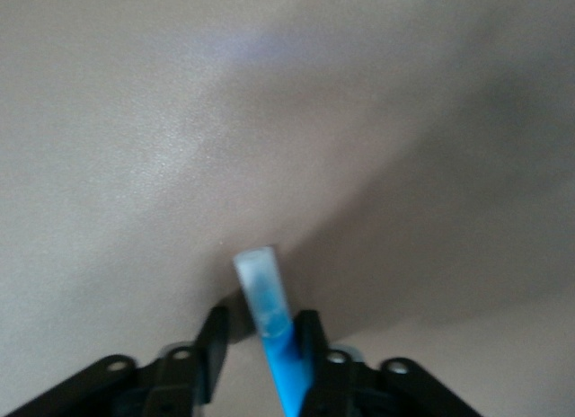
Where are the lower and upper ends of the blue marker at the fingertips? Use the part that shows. <300, 414> and <252, 249>
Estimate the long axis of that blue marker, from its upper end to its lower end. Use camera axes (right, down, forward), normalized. [0.27, 0.96, 0.10]
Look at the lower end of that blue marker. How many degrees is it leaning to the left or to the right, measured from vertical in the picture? 16° to the right
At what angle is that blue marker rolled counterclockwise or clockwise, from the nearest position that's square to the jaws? 15° counterclockwise
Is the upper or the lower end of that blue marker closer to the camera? the upper end
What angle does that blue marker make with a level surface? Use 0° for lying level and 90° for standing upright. 8°
